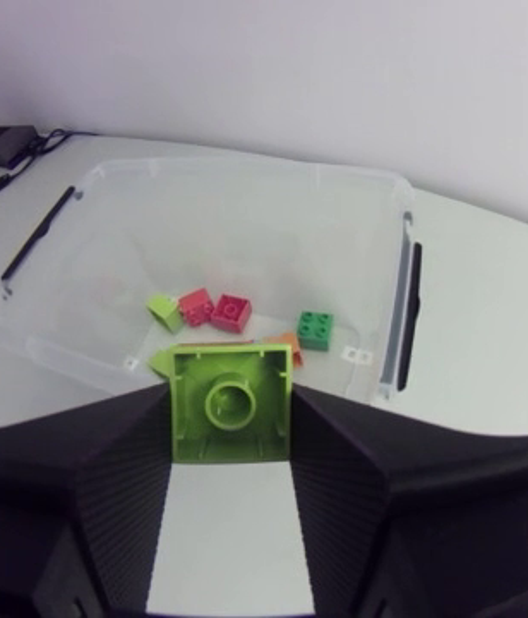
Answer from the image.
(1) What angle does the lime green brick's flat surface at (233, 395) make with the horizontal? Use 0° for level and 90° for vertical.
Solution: 31°
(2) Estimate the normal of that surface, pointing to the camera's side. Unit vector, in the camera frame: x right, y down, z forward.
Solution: [0.08, -0.09, -0.99]
